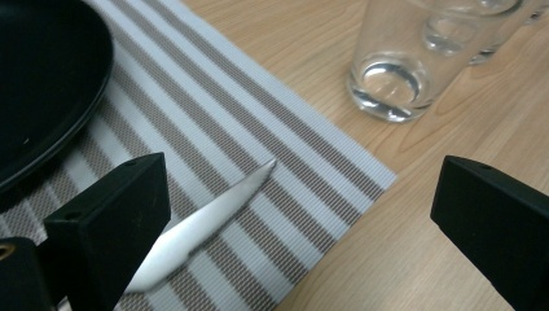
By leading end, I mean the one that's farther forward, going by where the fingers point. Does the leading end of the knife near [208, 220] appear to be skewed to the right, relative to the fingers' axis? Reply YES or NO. YES
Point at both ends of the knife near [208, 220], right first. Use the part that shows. [277, 162] and [124, 291]
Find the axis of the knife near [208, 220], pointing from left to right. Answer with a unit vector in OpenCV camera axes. x=0.70, y=-0.58, z=0.41
